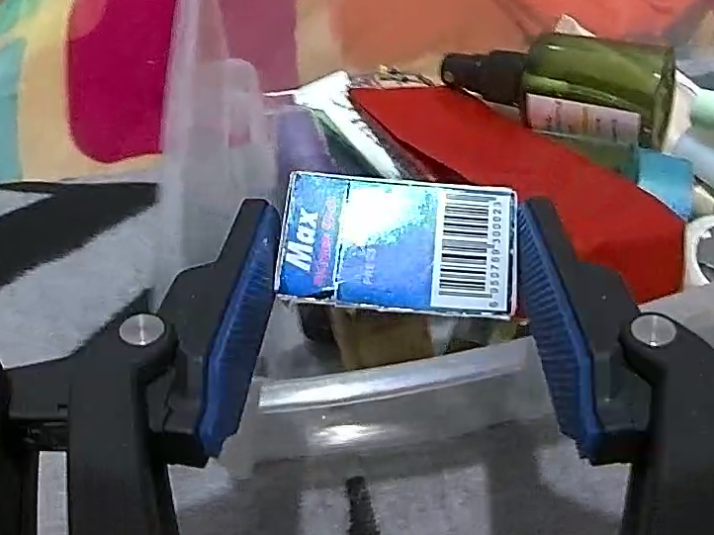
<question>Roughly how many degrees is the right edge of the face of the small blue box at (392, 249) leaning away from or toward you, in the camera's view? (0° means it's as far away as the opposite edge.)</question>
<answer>5 deg toward me</answer>
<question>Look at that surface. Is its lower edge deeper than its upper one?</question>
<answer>no</answer>
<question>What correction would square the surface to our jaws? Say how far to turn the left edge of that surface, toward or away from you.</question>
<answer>turn it 5 deg toward me</answer>
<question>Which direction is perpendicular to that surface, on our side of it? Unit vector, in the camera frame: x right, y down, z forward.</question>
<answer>[-0.13, -0.27, -0.95]</answer>
